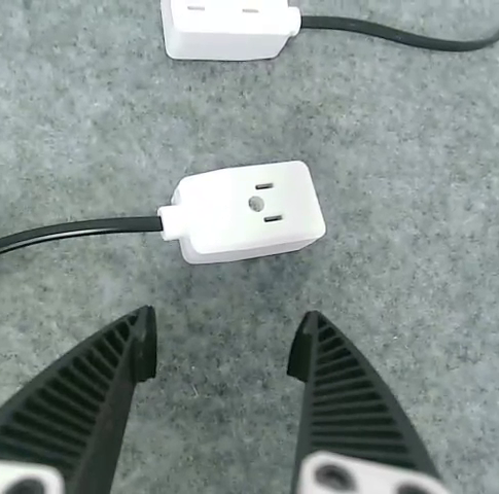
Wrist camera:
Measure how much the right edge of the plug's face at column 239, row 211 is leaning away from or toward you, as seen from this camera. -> 18 deg away from me
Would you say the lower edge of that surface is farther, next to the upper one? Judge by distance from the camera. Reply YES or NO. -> NO
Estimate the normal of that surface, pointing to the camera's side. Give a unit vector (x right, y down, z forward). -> x=0.31, y=-0.24, z=-0.92
